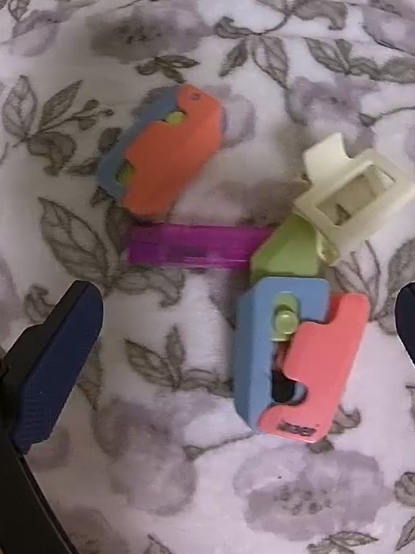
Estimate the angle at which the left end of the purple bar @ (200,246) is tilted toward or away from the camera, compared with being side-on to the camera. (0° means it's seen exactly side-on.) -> 3° away from the camera
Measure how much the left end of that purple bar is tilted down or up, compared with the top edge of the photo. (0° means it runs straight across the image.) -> 1° down
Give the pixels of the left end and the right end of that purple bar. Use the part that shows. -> (127,247) and (273,245)
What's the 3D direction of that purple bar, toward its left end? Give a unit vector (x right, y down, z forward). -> [-1.00, 0.02, 0.04]
